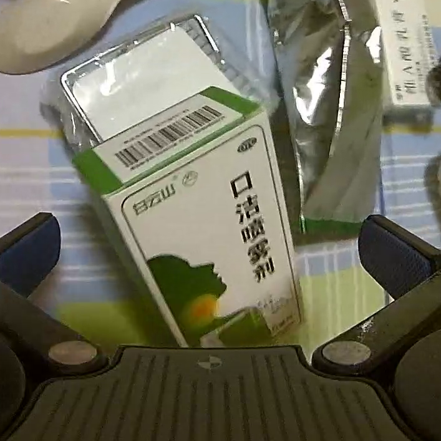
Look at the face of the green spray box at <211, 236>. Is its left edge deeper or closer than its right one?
Closer.
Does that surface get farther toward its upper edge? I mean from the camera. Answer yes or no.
No.
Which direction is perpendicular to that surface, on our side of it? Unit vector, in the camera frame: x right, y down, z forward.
(0.56, 0.44, -0.70)
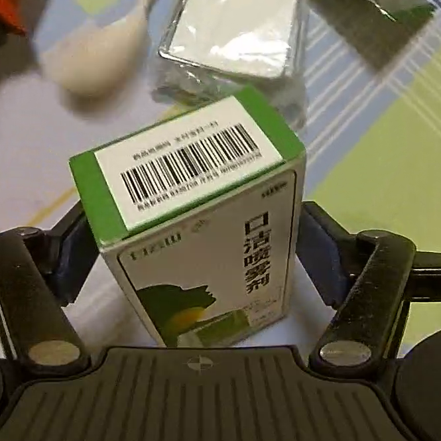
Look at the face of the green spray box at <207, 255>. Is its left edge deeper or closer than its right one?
Closer.
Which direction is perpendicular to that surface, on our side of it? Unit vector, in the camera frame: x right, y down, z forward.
(0.43, 0.73, -0.54)
